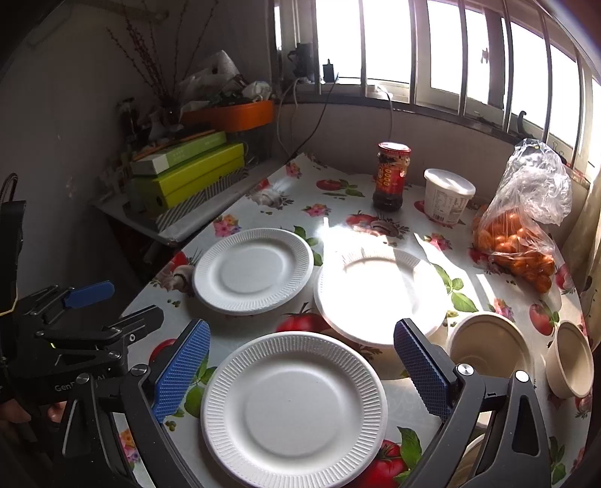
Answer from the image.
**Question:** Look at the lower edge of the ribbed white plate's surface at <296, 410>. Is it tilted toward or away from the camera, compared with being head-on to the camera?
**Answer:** Toward the camera

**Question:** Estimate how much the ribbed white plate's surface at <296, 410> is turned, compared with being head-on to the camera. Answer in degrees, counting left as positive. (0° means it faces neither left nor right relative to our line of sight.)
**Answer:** 4

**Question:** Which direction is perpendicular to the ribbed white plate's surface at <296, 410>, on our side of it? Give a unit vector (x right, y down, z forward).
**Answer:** [-0.06, -0.77, -0.63]

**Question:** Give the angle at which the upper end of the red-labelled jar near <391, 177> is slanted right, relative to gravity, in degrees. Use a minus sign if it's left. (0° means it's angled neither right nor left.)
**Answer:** -1

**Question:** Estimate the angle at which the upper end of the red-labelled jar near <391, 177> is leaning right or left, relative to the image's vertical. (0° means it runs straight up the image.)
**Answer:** Right by 7°

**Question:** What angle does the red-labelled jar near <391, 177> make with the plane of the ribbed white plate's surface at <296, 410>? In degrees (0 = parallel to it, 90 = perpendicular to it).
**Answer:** 88°

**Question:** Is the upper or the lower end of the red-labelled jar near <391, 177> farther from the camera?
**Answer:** The lower end

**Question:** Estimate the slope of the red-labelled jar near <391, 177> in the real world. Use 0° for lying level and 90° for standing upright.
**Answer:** 89°

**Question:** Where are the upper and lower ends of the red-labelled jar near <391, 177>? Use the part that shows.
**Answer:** <394, 142> and <386, 211>

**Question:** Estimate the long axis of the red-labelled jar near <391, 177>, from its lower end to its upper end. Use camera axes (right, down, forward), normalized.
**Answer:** [-0.05, -0.80, -0.60]

